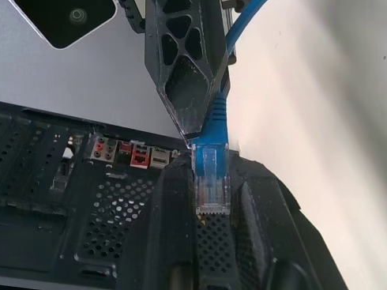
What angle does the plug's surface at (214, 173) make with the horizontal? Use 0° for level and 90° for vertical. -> 60°.
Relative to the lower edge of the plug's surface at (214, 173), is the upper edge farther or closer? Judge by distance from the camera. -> Farther.
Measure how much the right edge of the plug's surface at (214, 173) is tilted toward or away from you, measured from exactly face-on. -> Toward me by 11°.
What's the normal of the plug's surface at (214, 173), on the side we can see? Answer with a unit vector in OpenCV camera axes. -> x=-0.24, y=-0.40, z=-0.88
